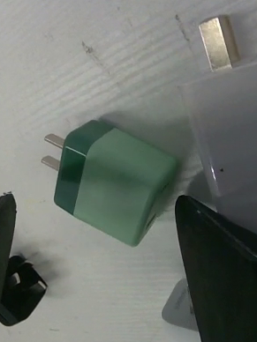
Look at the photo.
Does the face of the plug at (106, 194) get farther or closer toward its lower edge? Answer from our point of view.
Farther.

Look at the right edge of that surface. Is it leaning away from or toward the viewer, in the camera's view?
Toward the viewer.

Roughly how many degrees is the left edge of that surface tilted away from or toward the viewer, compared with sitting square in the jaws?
Away from the viewer by 26°.

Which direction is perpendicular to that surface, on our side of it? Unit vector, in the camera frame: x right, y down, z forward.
x=-0.37, y=0.42, z=-0.83

